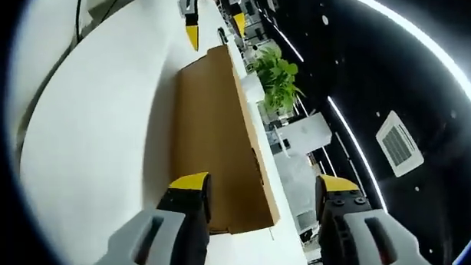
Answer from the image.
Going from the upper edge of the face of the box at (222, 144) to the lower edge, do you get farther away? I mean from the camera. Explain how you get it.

Normal (right, down, forward): x=-0.45, y=-0.39, z=-0.80
Result: No

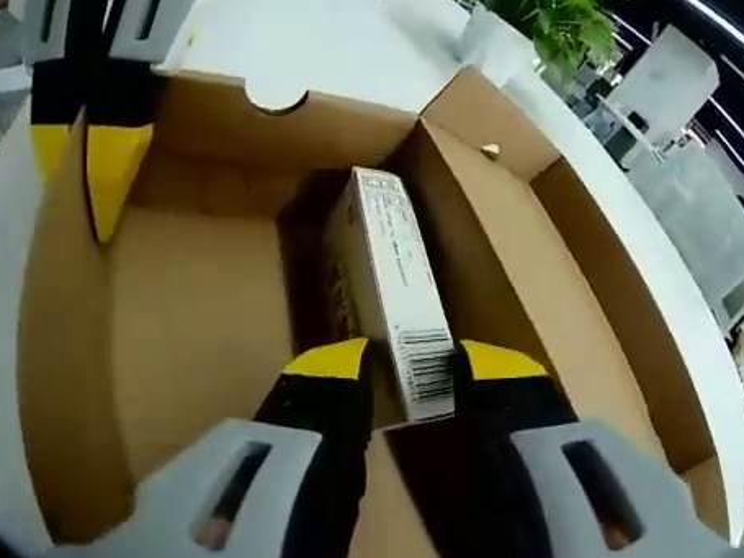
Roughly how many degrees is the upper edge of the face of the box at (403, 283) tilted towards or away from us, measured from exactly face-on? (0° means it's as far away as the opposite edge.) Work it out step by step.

Normal (right, down, forward): x=0.34, y=-0.45, z=-0.82
Result: 29 degrees away from us

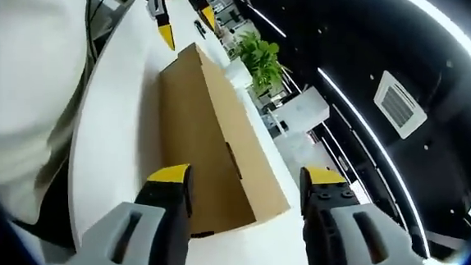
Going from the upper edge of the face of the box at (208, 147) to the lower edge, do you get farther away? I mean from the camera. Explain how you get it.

Normal (right, down, forward): x=-0.52, y=-0.30, z=-0.80
Result: No

